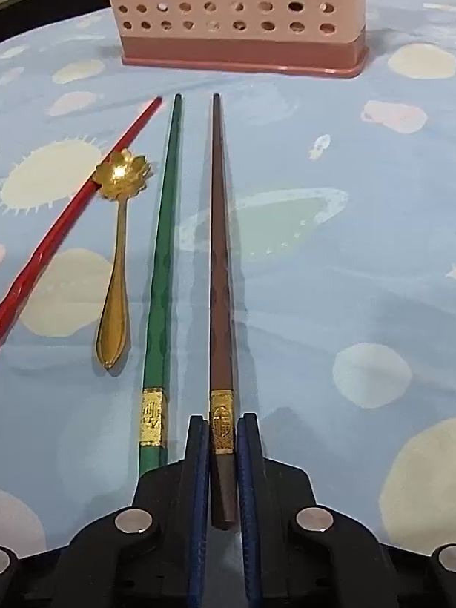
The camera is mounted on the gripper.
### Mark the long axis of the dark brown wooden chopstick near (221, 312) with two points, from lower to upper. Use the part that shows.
(225, 529) and (217, 94)

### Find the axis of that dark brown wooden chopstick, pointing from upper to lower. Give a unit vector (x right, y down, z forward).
x=0.02, y=0.77, z=-0.64

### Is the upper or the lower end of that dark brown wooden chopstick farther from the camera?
The upper end.

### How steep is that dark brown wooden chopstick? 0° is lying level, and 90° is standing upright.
3 degrees.

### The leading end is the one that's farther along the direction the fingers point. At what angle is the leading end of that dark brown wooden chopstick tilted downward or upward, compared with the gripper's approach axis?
37 degrees upward.

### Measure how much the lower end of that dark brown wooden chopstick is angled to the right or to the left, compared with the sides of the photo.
1 degree to the right.

